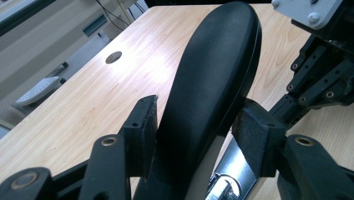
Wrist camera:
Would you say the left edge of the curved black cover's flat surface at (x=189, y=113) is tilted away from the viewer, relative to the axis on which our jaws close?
yes
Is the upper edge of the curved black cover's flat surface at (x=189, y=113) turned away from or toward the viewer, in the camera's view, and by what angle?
away from the viewer by 5 degrees
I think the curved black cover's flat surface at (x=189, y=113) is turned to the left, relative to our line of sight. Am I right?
yes
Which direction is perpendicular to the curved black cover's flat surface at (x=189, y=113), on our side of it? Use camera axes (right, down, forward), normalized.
(-0.60, -0.14, -0.79)
